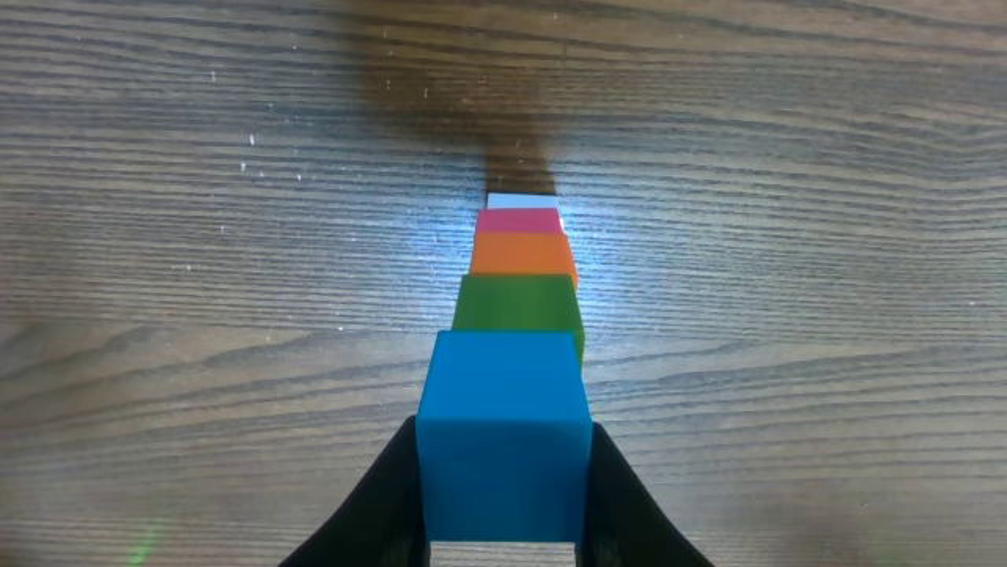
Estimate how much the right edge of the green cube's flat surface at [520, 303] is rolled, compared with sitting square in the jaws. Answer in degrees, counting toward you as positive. 1
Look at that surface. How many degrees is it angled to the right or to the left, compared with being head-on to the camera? 2° right
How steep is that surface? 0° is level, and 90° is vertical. 79°
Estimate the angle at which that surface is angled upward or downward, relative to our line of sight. 52° up
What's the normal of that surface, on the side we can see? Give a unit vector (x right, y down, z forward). (0.00, -0.81, -0.59)
